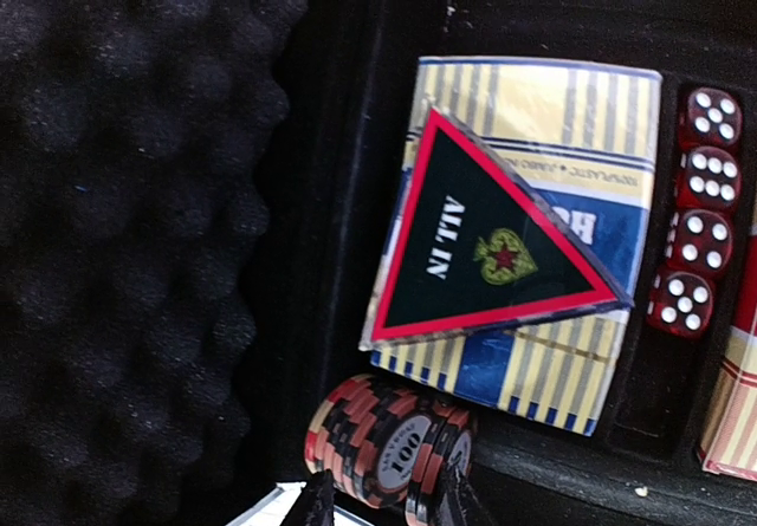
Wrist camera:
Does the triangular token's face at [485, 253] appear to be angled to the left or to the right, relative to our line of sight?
left
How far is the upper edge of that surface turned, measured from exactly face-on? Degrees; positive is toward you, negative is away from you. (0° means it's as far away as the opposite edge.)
-2
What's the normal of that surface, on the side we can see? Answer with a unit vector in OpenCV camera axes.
(-0.51, 0.00, -0.86)
